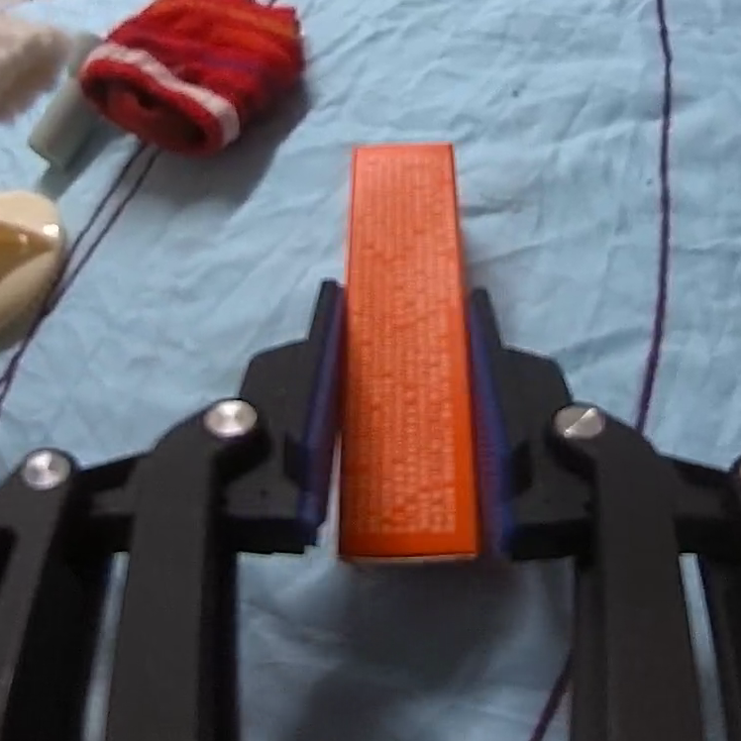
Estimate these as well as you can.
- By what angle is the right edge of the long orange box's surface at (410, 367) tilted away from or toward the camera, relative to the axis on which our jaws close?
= toward the camera by 2°
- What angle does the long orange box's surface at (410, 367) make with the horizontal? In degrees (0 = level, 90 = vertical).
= 8°
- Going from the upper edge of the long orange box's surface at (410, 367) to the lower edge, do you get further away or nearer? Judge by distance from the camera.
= nearer
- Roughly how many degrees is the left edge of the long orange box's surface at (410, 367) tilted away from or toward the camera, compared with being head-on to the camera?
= away from the camera by 1°
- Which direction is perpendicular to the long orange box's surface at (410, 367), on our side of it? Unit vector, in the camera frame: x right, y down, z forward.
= [-0.08, -0.34, -0.94]
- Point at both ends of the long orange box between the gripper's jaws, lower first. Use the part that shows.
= (411, 561) and (403, 144)
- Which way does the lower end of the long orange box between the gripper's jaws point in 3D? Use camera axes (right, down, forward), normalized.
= [-0.01, 0.94, -0.35]
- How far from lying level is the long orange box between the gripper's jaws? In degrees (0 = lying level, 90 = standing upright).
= 3°
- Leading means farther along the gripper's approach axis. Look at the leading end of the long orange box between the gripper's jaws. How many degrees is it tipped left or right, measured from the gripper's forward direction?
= left by 1°
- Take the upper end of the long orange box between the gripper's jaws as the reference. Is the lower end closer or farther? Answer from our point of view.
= closer
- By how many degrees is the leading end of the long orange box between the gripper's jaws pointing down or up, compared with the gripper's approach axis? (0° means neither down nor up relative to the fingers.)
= up by 35°
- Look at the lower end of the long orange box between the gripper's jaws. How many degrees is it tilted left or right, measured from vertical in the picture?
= right by 1°
